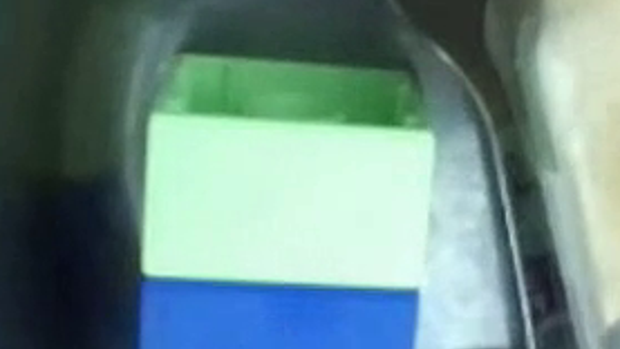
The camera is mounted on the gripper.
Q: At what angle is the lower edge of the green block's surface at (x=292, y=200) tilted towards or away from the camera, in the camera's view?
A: Away by 18°.
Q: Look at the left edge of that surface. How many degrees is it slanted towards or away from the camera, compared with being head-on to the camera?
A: 0°.
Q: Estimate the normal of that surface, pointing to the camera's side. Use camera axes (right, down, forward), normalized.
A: x=0.00, y=0.29, z=-0.96
